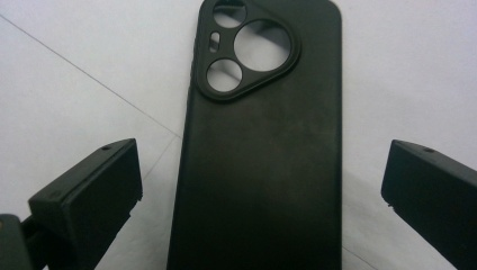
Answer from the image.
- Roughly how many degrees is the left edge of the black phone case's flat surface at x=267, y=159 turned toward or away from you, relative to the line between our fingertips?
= 0°
